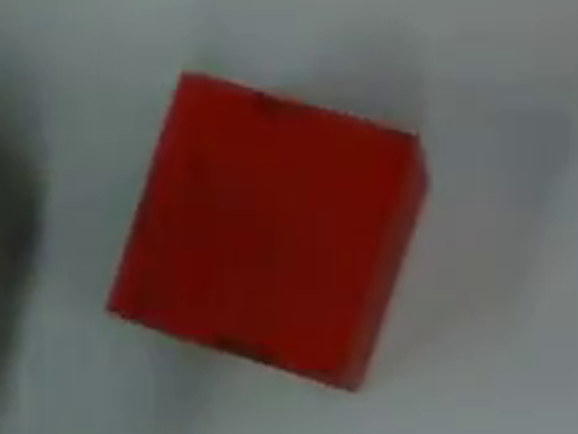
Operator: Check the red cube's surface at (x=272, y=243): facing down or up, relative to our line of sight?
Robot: Up
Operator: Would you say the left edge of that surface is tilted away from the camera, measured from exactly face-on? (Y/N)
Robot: Y
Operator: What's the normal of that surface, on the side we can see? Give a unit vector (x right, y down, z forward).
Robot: [-0.13, -0.20, -0.97]
